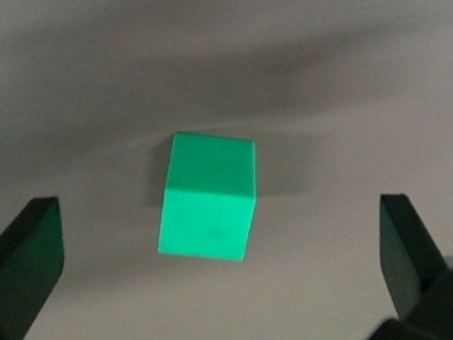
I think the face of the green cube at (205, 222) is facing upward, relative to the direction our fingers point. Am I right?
no
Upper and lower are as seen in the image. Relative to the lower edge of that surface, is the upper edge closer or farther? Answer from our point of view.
closer
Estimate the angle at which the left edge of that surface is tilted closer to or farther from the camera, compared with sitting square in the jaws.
1° closer to the camera
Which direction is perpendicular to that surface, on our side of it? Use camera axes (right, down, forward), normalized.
(-0.03, 0.60, -0.80)
